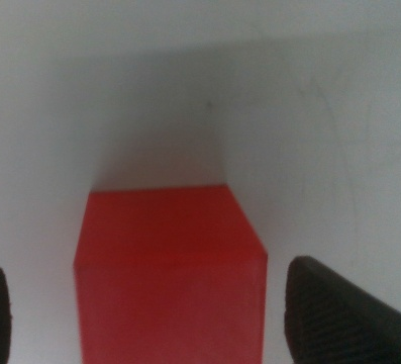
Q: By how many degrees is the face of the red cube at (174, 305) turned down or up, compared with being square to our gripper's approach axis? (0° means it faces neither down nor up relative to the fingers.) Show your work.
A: Normal (right, down, forward): (0.17, 0.27, -0.95)
Fingers: (-0.13, -0.36, 0.93)
Result: Up by 5°.
